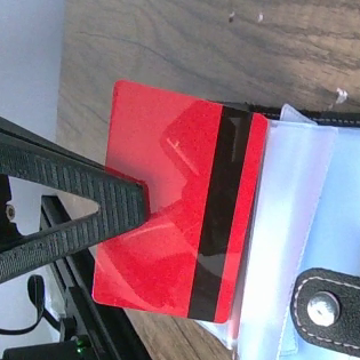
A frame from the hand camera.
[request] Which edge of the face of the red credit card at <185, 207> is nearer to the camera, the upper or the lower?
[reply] The upper edge
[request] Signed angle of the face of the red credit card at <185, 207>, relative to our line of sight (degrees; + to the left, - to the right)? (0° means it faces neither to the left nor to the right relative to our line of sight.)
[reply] 7
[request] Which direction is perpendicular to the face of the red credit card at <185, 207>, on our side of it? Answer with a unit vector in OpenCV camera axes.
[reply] (-0.13, 0.13, -0.98)
